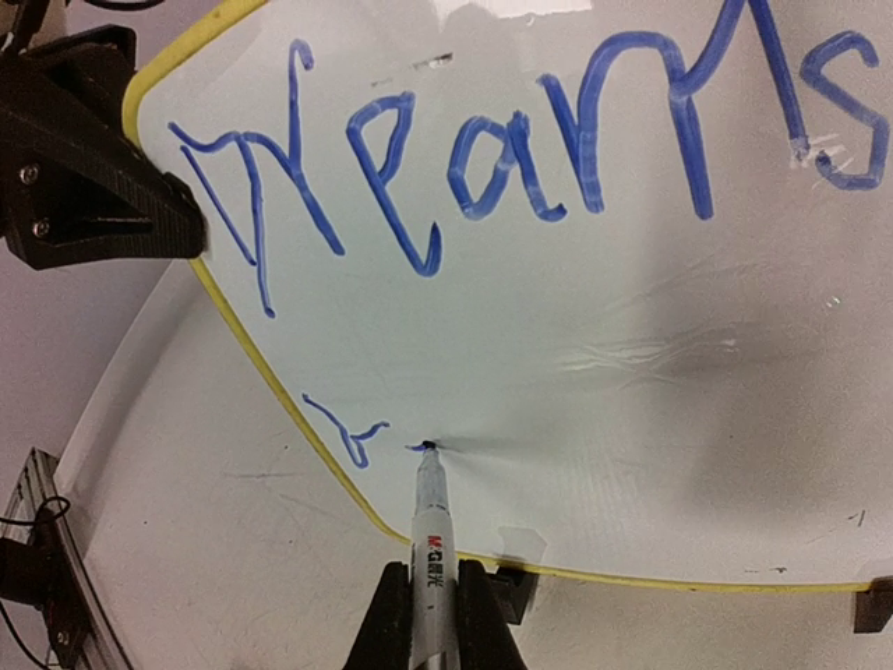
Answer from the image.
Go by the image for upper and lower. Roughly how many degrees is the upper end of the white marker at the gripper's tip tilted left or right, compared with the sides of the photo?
2 degrees left

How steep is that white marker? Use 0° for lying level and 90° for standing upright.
32 degrees

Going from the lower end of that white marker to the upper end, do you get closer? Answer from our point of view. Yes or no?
No

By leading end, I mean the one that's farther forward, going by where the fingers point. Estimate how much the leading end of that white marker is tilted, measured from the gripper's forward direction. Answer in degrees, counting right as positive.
-1

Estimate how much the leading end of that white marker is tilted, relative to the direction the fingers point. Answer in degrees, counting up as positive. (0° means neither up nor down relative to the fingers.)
-6

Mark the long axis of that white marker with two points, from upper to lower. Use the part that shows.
(x=430, y=443) and (x=437, y=669)

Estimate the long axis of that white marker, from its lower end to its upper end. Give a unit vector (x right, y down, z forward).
x=-0.04, y=-0.34, z=0.94

